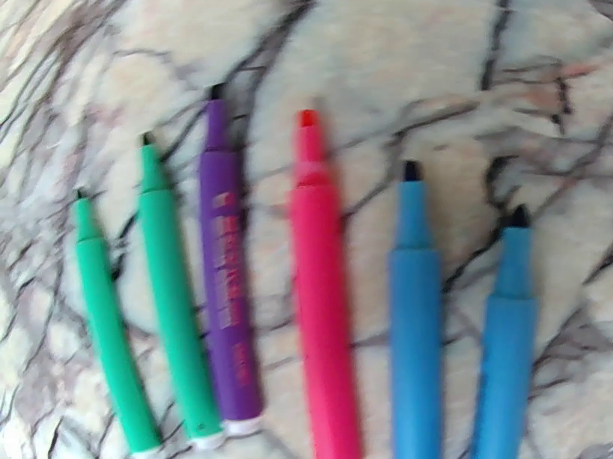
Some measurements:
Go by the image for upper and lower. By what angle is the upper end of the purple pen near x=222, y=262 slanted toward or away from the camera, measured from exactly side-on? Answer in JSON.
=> {"direction": "none", "degrees": 0}
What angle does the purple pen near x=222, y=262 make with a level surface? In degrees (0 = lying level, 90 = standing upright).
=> 0 degrees
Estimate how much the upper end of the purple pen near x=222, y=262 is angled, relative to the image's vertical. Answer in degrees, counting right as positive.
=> -4
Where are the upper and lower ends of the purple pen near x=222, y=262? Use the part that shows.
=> x=218, y=92 and x=245, y=430
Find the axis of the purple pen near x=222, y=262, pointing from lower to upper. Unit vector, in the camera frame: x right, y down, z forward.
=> x=-0.07, y=-1.00, z=0.06
